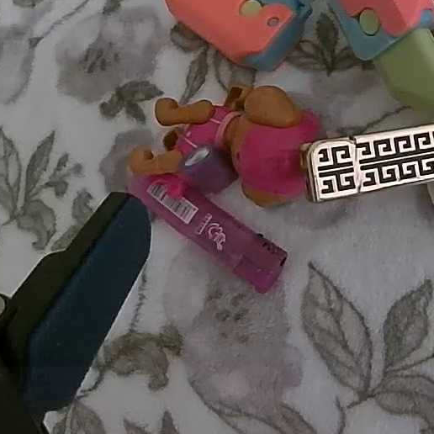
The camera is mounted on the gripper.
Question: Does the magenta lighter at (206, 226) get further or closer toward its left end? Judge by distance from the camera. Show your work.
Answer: Ends: left (137, 169); right (277, 279)
Axis, right to left (right, down, forward): [-0.73, -0.56, 0.39]
Result: further

